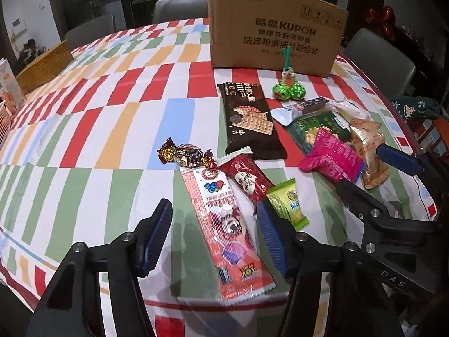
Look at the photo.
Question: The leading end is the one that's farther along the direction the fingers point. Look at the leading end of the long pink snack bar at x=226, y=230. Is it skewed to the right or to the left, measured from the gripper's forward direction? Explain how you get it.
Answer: Ends: upper x=200, y=160; lower x=253, y=297
Axis, lower to upper (right, down, forward): x=-0.35, y=-0.80, z=0.48
Fingers: x=-0.06, y=-0.33, z=0.94
Result: Left

